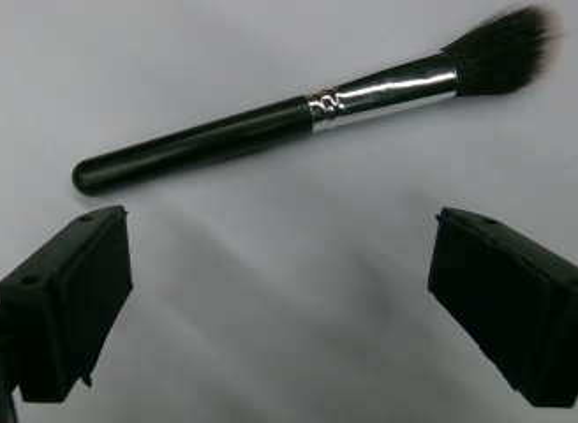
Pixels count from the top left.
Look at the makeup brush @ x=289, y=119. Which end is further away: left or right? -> Right.
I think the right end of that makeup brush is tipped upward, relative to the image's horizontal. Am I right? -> Yep.
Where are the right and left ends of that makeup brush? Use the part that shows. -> x=552, y=42 and x=74, y=183
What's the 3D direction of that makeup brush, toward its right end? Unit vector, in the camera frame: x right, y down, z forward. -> [0.95, -0.28, 0.12]
